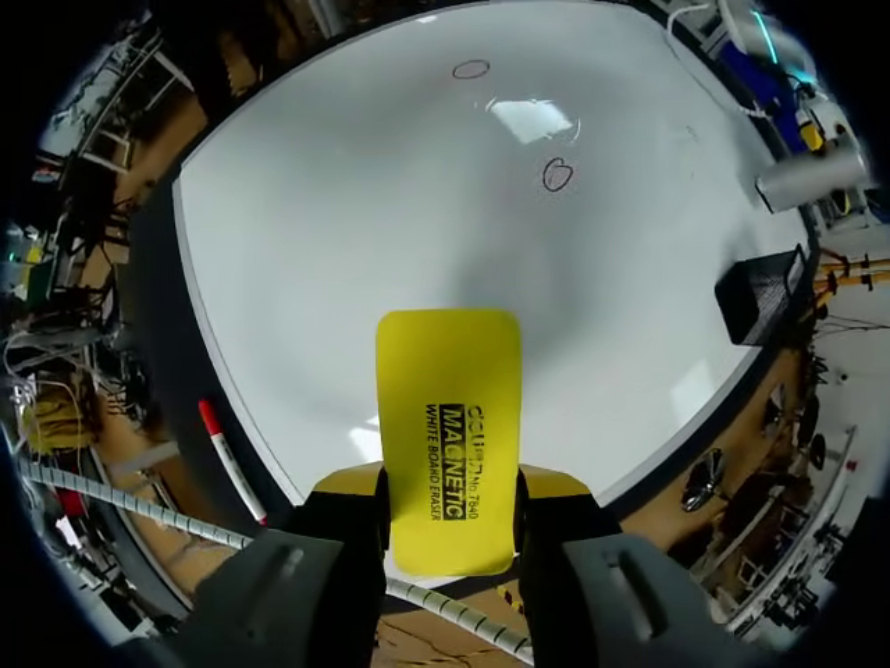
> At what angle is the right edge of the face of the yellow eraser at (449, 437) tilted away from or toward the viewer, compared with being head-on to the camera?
toward the viewer by 1°
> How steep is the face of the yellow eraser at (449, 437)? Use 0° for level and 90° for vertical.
5°
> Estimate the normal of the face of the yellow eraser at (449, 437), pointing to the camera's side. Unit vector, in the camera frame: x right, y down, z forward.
[-0.03, -0.06, -1.00]
